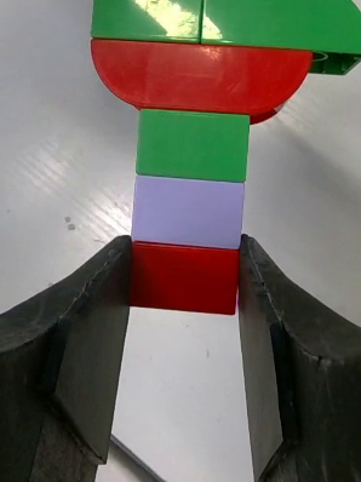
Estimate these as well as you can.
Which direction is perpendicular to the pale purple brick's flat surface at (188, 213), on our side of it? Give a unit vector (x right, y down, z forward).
[-0.12, 0.16, -0.98]
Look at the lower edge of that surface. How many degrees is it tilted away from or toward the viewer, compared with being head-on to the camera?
6 degrees away
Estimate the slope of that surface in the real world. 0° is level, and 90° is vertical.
6 degrees
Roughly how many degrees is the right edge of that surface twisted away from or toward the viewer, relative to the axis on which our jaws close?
4 degrees toward
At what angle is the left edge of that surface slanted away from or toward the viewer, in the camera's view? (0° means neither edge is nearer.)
6 degrees away
